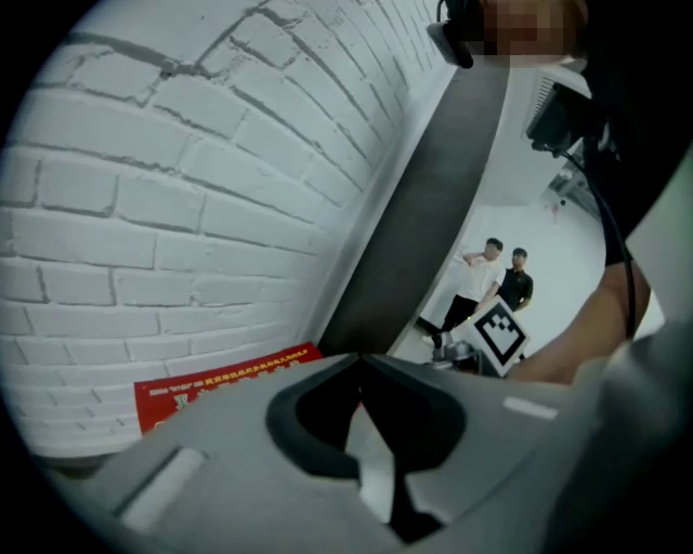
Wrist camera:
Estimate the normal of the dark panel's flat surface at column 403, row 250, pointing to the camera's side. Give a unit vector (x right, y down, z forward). x=-0.54, y=-0.05, z=-0.84
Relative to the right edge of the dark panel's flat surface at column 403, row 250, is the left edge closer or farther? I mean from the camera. Farther
